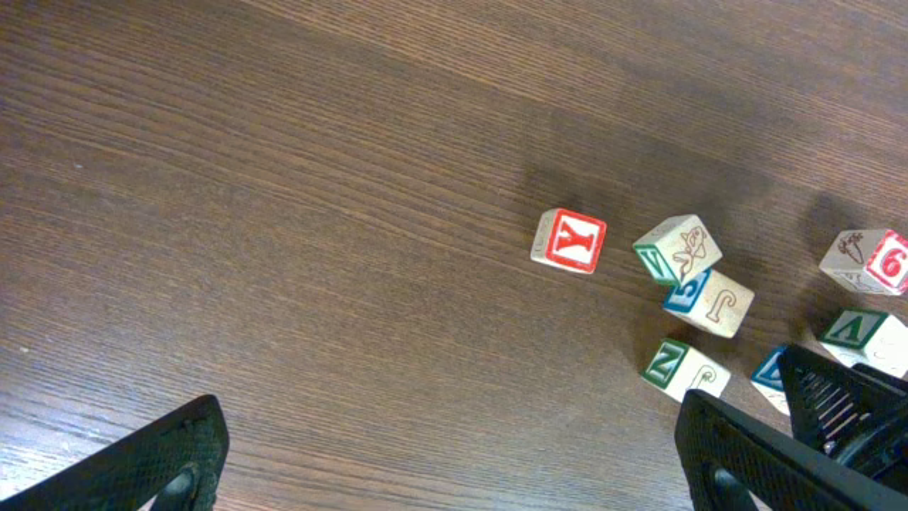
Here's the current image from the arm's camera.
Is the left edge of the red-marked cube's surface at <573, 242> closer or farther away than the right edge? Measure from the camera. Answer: Closer.
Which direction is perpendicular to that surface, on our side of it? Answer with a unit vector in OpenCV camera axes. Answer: x=0.09, y=0.01, z=-1.00
